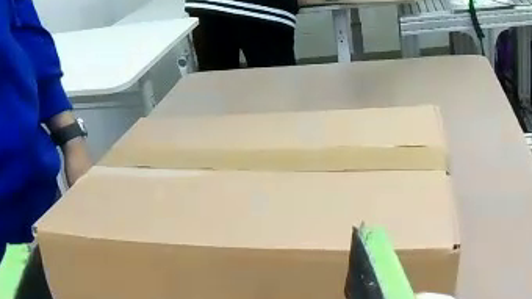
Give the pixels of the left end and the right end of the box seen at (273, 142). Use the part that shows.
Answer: (100, 144) and (446, 136)
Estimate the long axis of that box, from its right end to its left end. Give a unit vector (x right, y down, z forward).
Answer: x=-0.97, y=0.01, z=0.23
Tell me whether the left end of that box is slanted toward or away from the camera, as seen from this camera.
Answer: Away.
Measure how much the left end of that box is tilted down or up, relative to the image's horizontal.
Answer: 1° down.
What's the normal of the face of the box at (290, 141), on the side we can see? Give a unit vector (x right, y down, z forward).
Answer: x=-0.12, y=-0.90, z=-0.43
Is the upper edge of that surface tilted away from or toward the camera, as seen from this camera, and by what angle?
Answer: 65° away.
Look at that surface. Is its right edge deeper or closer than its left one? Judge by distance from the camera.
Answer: Closer.
